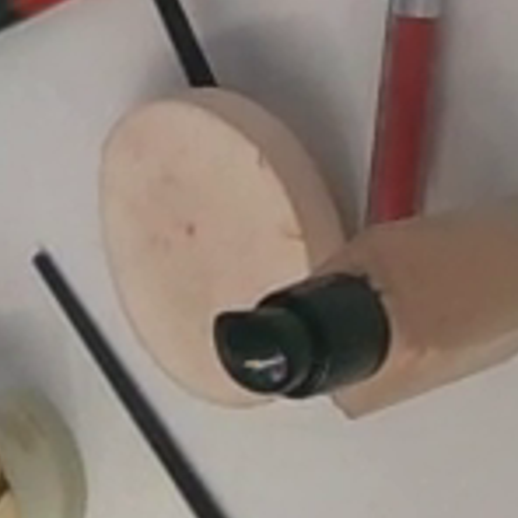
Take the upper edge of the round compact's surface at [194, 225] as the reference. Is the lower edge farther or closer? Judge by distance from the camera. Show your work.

Normal (right, down, forward): [-0.71, 0.30, -0.64]
Result: farther

